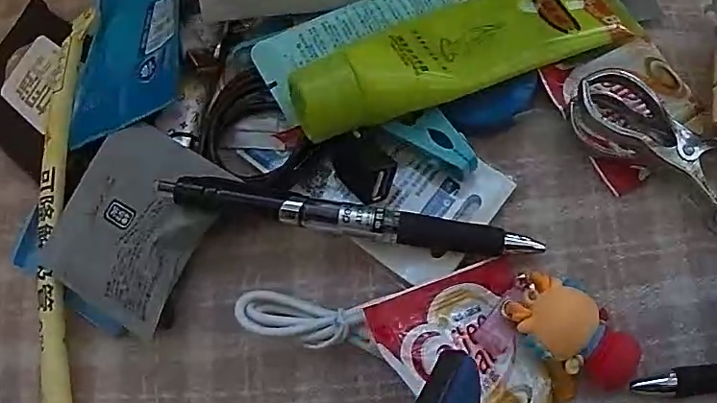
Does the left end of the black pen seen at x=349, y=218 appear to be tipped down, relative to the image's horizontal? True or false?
false
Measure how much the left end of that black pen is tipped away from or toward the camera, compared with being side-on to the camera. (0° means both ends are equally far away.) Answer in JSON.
{"direction": "away", "degrees": 7}
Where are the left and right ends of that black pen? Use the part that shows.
x=157, y=181 and x=544, y=252
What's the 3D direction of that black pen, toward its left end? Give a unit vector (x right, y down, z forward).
x=-0.98, y=-0.17, z=0.09
